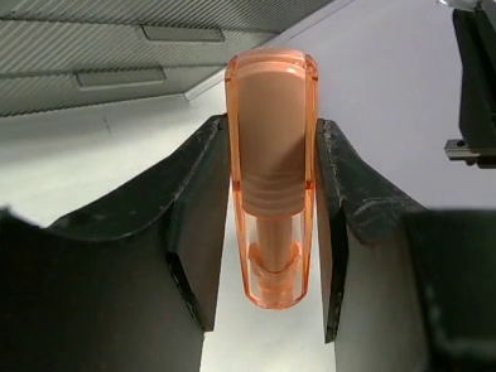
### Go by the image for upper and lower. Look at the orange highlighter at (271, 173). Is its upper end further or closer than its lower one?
Closer

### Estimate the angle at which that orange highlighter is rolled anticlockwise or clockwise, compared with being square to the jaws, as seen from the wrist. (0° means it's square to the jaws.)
Anticlockwise by 1 deg

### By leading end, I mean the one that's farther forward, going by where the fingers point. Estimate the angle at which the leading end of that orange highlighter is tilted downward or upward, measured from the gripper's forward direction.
Up by 57 deg

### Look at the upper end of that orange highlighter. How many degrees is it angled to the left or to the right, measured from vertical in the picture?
Left by 2 deg

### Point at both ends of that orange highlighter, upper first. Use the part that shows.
(267, 49) and (276, 309)

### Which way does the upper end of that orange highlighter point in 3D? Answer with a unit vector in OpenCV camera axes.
[-0.05, -0.86, -0.50]

